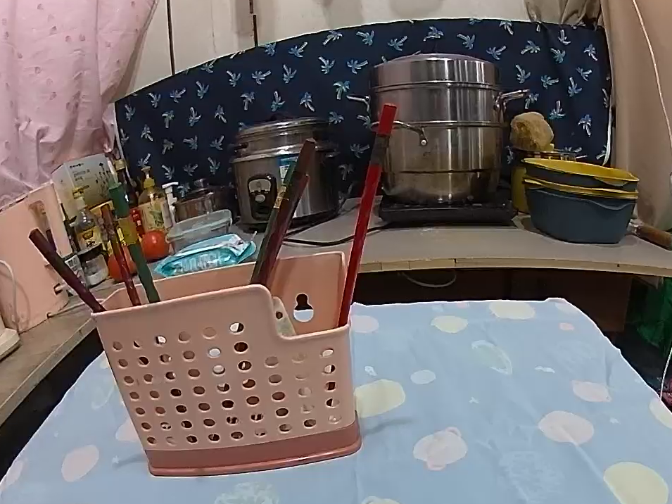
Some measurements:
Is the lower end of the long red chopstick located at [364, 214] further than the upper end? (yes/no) yes
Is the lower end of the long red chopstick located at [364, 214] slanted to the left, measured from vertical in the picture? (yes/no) yes
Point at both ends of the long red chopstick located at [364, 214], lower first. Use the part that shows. [341, 326] and [390, 104]
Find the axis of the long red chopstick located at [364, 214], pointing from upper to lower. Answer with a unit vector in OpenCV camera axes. x=-0.16, y=0.95, z=0.28
